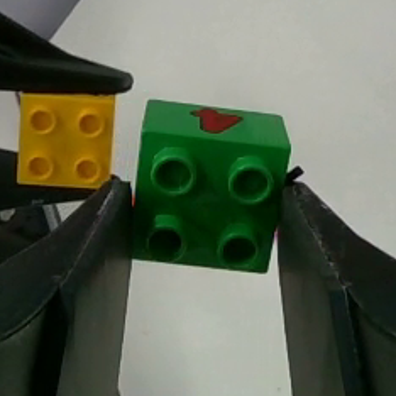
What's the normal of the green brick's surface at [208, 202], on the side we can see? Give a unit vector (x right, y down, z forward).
[-0.01, 0.38, -0.93]

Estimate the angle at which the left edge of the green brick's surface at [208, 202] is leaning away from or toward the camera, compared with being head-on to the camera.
1 degree toward the camera

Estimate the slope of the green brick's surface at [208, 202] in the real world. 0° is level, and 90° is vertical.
58 degrees

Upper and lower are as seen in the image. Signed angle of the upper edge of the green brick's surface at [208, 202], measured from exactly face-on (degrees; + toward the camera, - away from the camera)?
23

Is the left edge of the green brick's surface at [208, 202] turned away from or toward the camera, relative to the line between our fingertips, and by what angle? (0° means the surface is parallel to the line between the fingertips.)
1 degree toward the camera

